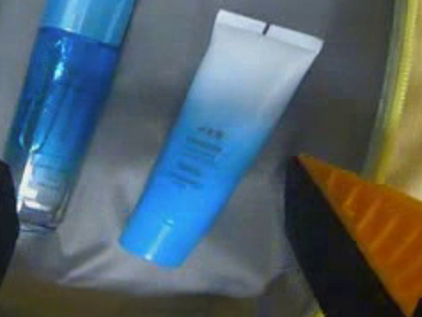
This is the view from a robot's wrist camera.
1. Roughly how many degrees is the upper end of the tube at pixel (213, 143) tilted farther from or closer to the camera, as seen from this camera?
2 degrees closer to the camera
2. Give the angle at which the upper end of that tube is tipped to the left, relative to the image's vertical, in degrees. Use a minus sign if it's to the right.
-27
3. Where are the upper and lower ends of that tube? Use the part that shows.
(270, 22) and (148, 260)
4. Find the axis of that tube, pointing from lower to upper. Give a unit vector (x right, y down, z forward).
x=0.40, y=-0.92, z=-0.06
